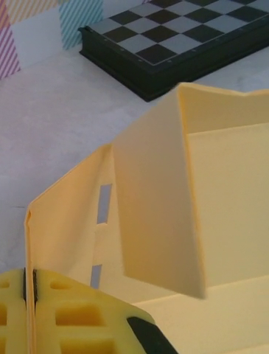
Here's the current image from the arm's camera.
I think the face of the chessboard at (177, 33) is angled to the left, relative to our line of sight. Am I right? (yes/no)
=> No.
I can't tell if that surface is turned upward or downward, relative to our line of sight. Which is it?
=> Upward.
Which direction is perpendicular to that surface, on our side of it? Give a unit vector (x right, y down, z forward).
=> [0.09, -0.62, -0.78]
